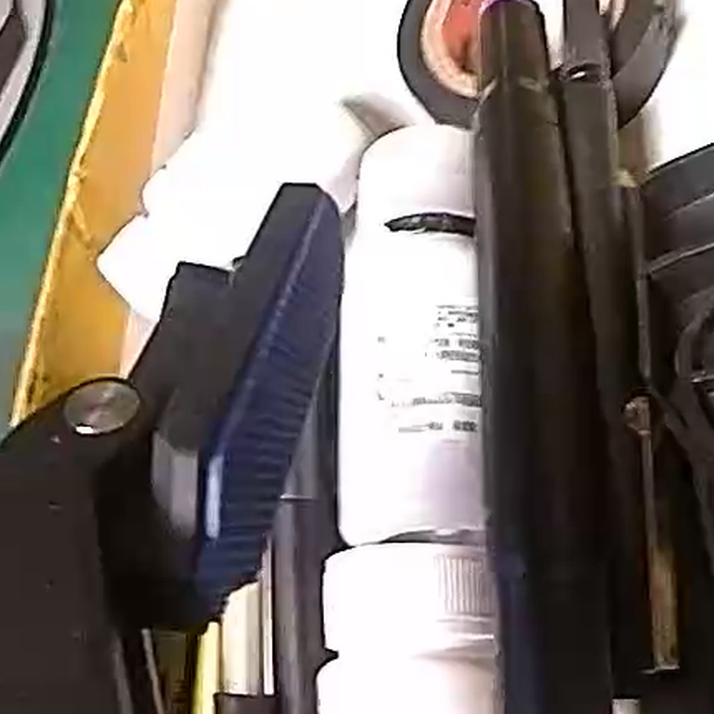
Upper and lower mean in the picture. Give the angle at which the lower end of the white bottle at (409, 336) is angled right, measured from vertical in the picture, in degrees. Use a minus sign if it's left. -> -1
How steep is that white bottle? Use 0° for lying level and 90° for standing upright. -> 4°.
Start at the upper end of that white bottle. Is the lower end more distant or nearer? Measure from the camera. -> Nearer.
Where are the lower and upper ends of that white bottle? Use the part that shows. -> (405, 547) and (416, 124)
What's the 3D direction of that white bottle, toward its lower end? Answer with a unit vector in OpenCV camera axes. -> x=-0.06, y=0.91, z=-0.42
